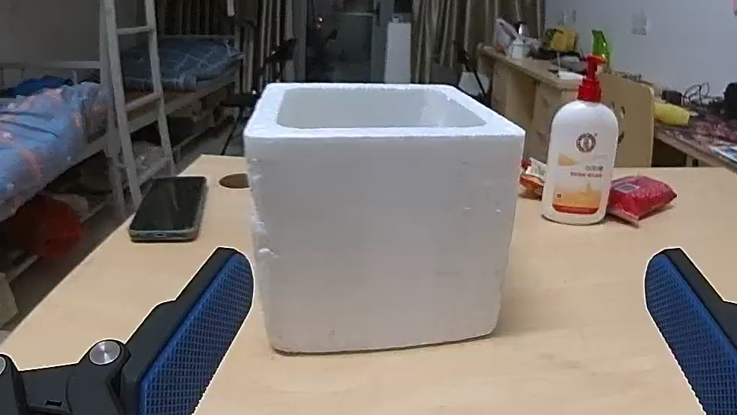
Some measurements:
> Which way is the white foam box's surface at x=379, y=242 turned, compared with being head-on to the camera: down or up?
Down.
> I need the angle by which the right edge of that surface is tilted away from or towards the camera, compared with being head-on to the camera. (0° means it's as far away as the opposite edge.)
9° away.
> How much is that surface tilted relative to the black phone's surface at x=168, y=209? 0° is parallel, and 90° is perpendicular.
90°.
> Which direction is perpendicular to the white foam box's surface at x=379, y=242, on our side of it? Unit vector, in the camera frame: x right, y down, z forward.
[0.12, 0.41, -0.91]
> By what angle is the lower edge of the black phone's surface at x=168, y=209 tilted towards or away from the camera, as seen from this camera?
67° towards.
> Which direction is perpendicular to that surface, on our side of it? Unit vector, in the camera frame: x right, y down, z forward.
[0.01, -0.91, -0.41]
